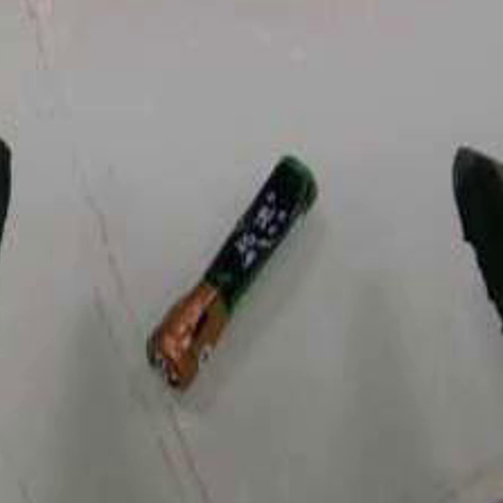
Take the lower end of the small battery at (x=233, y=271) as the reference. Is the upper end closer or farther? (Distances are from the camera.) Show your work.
Ends: upper (x=307, y=167); lower (x=159, y=374)
Axis, lower to upper (right, down, forward): (0.62, -0.66, 0.43)
Result: Farther

